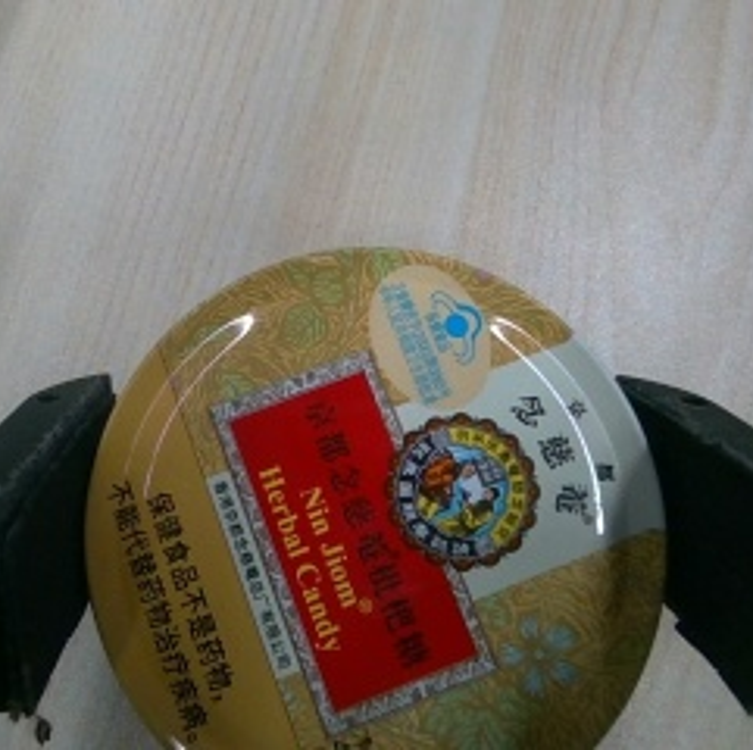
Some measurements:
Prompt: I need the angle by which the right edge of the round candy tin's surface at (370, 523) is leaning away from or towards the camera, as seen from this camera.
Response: away by 4°

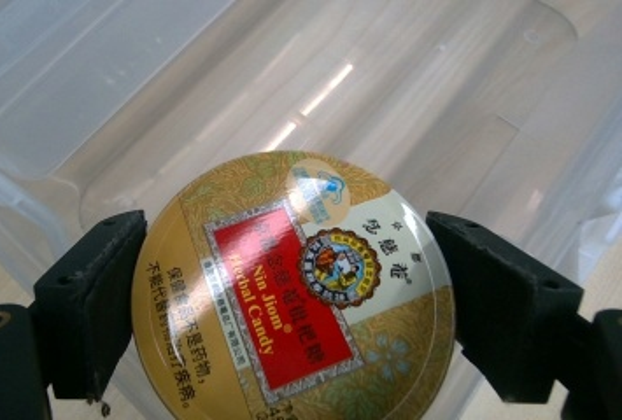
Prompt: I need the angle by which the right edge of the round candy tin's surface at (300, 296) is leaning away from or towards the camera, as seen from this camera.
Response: away by 6°

